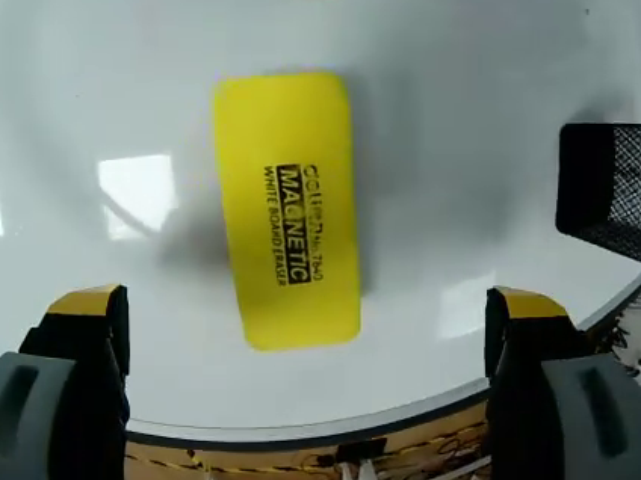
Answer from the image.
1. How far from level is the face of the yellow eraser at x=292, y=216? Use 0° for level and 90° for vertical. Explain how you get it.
Normal (right, down, forward): x=0.14, y=0.32, z=-0.94
Up: x=0.15, y=0.32, z=-0.94
Result: 0 degrees
